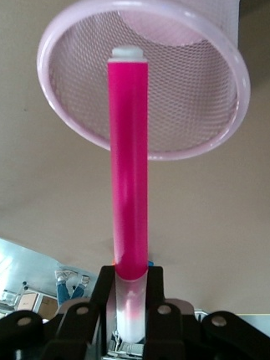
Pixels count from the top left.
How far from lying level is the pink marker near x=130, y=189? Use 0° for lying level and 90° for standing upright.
33°.
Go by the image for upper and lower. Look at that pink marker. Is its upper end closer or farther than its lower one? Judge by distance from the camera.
Closer.
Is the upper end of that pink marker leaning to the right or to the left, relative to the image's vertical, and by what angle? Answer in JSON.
{"direction": "none", "degrees": 0}
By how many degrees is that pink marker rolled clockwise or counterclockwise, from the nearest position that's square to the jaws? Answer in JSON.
{"direction": "CW", "degrees": 2}
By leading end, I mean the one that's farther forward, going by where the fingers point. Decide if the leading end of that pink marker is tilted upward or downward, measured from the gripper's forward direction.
Down.
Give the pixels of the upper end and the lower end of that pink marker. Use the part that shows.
x=129, y=46 and x=131, y=342
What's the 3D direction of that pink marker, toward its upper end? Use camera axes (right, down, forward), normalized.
(0.00, -0.90, -0.43)
